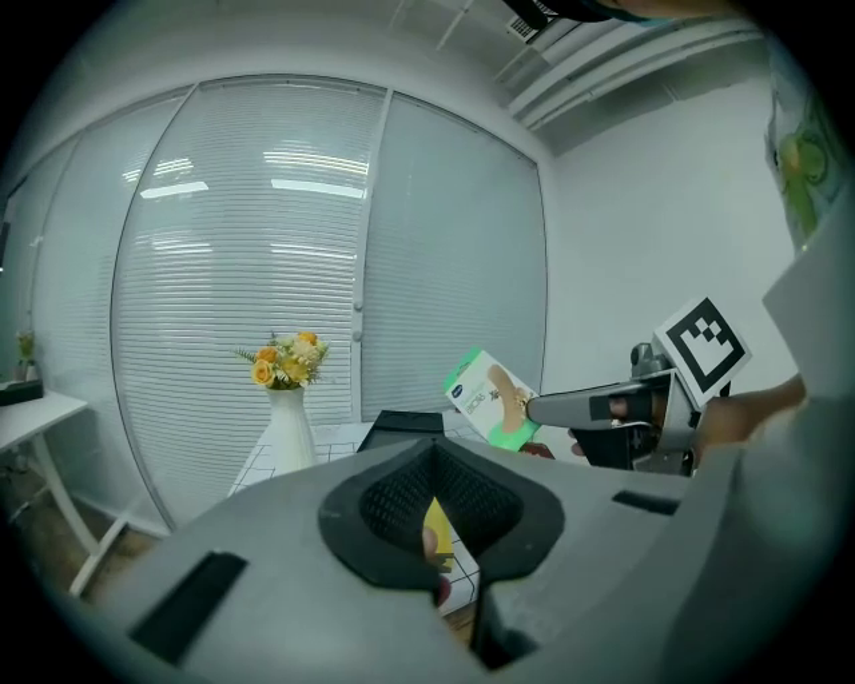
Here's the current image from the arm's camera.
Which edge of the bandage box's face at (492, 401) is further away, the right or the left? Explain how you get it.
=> Normal (right, down, forward): (-0.48, -0.38, -0.79)
Result: left
